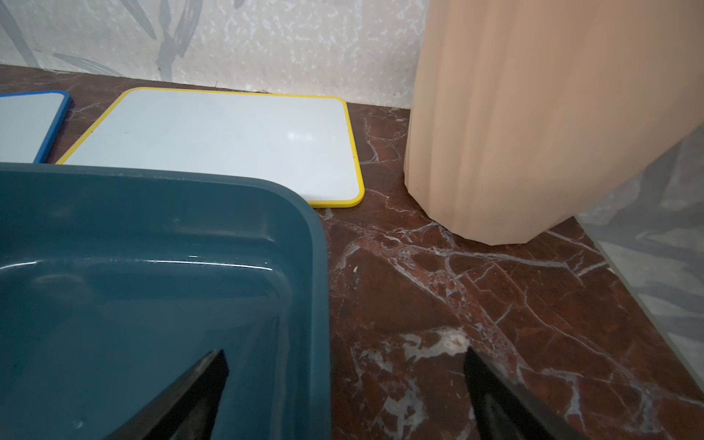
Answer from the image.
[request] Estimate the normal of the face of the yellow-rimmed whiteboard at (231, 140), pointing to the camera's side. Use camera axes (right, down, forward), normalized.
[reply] x=0.12, y=-0.65, z=-0.75
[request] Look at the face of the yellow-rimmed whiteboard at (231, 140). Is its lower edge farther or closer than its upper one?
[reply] Closer.
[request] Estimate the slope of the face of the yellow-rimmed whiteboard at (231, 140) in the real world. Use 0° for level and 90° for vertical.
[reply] 0°.
